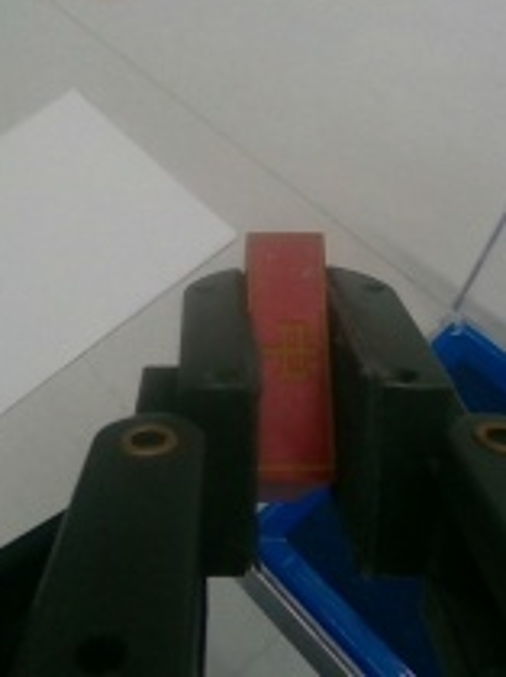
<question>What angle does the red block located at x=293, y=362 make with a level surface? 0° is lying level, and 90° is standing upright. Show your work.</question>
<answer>Ends: lower x=300, y=497; upper x=287, y=231
Axis, upper to lower (right, down, forward): (0.02, 0.92, -0.40)
Up: (-0.09, -0.48, -0.87)
Result: 5°</answer>
